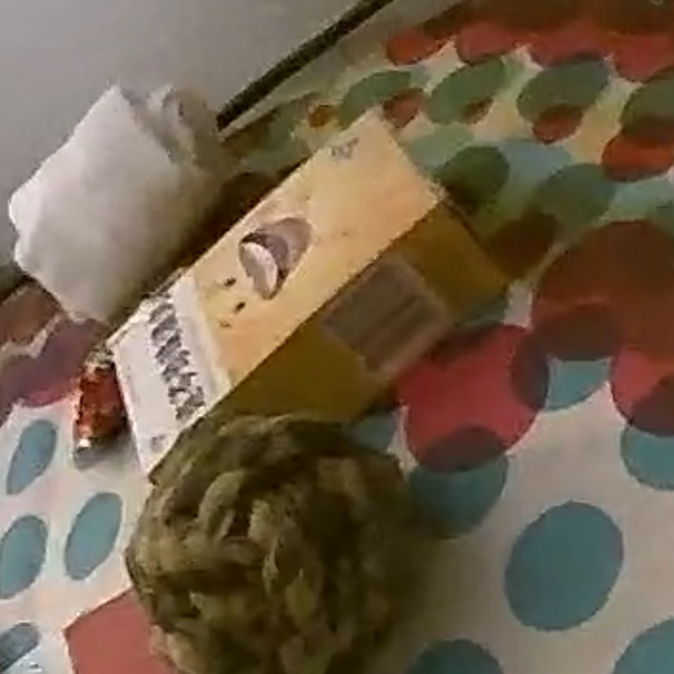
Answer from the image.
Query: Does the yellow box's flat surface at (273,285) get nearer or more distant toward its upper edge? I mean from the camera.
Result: More distant
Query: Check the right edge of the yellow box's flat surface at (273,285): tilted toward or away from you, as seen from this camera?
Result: Toward
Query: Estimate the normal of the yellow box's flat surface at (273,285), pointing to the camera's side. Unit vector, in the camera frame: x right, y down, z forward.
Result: x=-0.59, y=-0.54, z=-0.61
